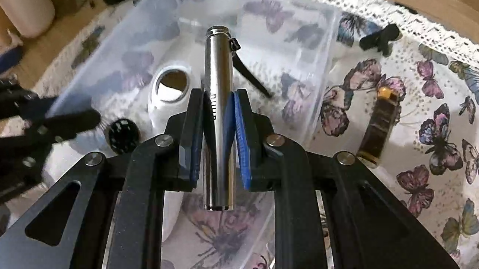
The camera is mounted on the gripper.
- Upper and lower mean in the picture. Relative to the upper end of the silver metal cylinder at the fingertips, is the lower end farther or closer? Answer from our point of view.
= Closer
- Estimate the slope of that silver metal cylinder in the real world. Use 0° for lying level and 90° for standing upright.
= 9 degrees
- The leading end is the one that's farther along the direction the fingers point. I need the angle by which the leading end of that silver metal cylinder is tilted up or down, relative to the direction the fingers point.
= Up by 44 degrees
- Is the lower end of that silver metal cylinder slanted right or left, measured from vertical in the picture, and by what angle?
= Right by 1 degree
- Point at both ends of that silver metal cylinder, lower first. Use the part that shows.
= column 219, row 210 and column 217, row 26
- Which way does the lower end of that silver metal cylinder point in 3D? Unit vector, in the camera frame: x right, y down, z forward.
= [0.04, 0.99, -0.14]
